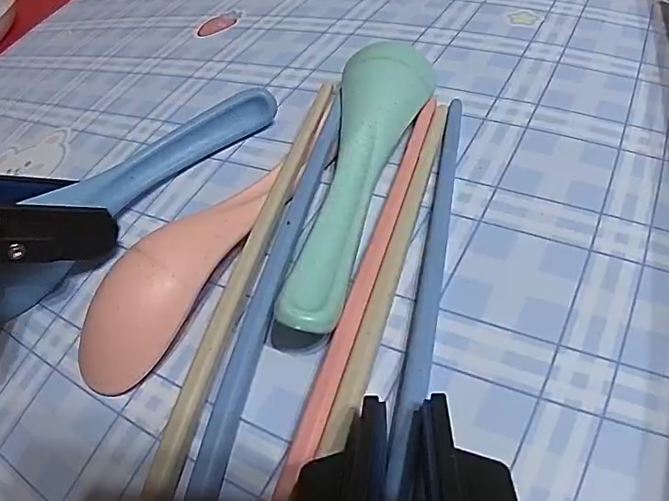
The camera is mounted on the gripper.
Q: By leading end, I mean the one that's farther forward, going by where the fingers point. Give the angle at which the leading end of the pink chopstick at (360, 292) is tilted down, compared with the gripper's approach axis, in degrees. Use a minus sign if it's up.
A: -38
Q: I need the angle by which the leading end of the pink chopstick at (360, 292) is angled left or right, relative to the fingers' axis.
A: Right by 18 degrees.
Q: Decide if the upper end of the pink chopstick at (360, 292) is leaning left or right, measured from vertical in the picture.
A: Right.
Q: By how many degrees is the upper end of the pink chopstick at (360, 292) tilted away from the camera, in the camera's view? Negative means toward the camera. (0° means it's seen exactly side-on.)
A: 37
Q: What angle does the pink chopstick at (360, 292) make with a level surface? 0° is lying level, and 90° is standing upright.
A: 0 degrees.
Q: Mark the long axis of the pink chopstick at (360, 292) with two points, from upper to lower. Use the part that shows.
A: (432, 99) and (290, 484)
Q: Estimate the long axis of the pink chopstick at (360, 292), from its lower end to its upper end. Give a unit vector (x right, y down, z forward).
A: (0.32, -0.75, 0.57)
